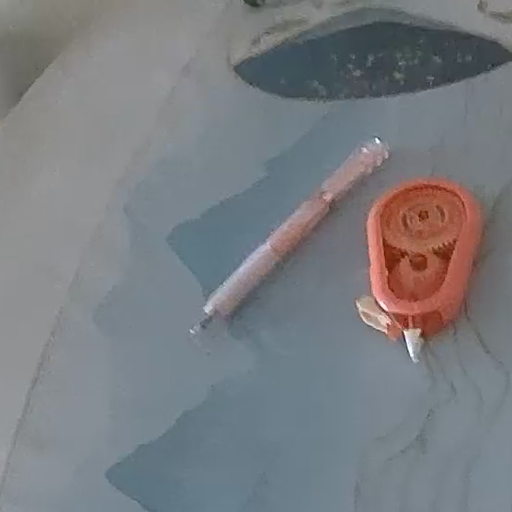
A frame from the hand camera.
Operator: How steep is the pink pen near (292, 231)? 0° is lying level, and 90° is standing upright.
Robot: 0 deg
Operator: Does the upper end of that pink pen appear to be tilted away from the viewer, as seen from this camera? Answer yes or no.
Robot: yes
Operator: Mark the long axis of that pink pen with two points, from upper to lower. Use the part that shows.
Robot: (384, 143) and (205, 324)
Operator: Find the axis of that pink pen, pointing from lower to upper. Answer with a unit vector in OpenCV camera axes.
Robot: x=0.66, y=-0.67, z=0.35
